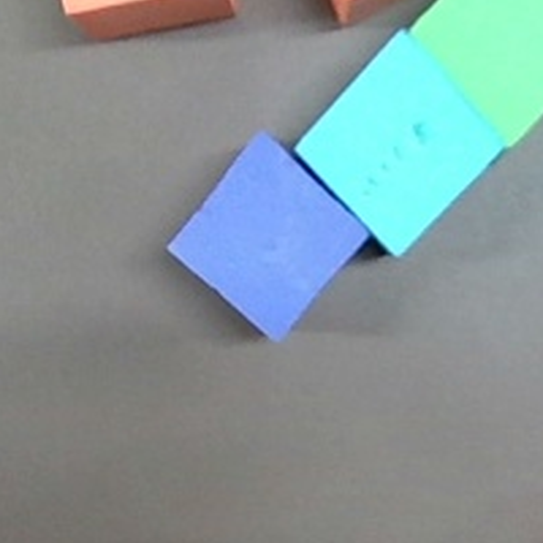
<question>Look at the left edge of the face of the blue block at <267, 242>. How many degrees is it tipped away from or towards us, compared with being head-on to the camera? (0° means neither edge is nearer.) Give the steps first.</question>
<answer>Normal (right, down, forward): (-0.07, 0.04, -1.00)
Result: Away from us by 4 degrees</answer>
